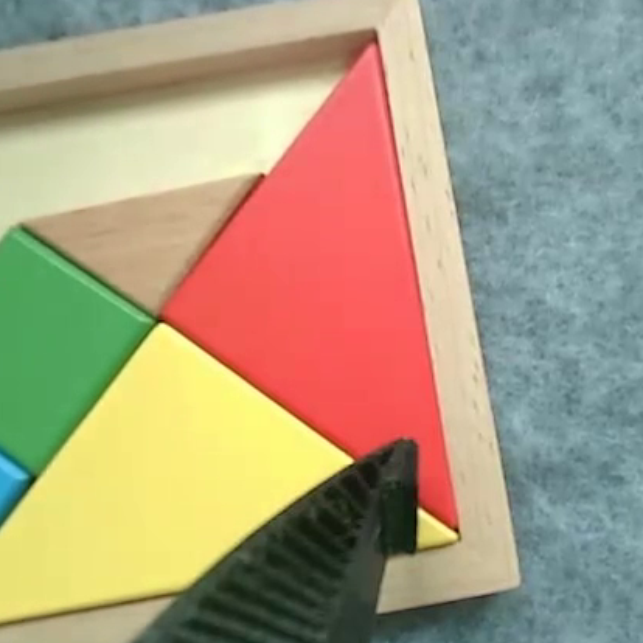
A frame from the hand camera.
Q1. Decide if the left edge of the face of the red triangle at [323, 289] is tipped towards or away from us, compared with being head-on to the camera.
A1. away from us

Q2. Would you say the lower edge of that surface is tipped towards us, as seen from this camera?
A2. yes

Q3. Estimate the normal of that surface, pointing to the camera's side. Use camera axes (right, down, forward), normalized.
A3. x=-0.19, y=-0.16, z=-0.97

